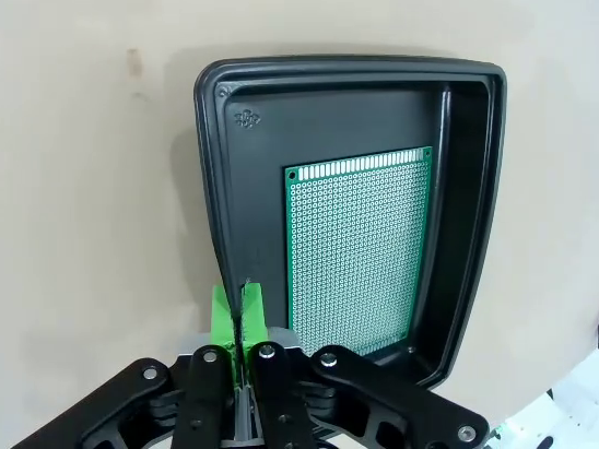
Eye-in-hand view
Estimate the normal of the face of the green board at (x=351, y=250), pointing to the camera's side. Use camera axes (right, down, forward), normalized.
[0.40, 0.38, -0.84]
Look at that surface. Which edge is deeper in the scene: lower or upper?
Lower.
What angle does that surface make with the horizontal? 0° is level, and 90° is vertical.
1 deg.
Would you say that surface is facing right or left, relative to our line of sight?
Right.
